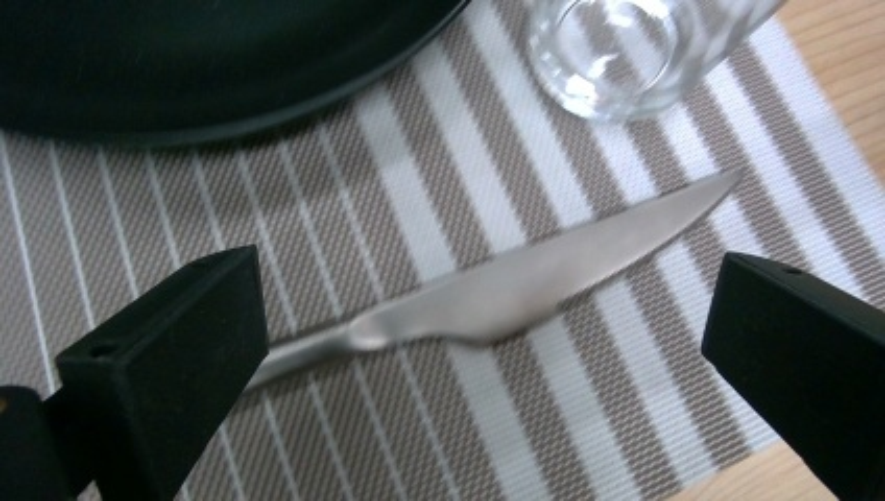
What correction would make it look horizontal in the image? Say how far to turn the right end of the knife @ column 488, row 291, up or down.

turn it 20° down

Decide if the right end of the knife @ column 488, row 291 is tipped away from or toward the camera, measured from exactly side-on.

away from the camera

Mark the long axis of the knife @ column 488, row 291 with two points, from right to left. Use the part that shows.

column 749, row 197 and column 243, row 379

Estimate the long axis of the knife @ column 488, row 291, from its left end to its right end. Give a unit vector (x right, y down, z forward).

[0.94, -0.32, 0.14]

